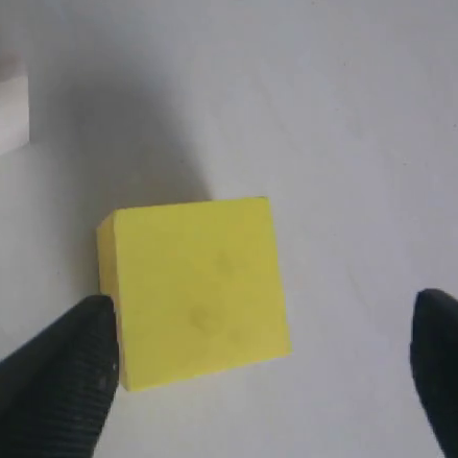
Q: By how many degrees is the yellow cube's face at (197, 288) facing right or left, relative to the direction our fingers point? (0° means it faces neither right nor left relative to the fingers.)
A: right by 24 degrees
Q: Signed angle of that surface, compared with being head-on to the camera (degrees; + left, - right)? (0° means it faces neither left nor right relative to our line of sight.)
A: -15
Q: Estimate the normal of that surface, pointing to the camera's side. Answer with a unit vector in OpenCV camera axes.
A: x=0.32, y=-0.14, z=-0.94
